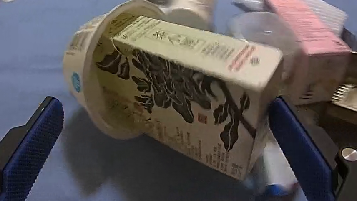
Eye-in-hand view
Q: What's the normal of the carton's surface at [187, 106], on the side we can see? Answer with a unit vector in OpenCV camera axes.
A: (-0.54, 0.49, -0.68)
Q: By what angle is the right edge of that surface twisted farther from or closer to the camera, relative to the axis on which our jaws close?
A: 37° closer to the camera
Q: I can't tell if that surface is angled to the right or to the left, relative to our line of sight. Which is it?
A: to the left
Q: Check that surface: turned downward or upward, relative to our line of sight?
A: downward
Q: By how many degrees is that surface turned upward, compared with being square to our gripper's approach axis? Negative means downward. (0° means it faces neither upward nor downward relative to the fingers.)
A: -7
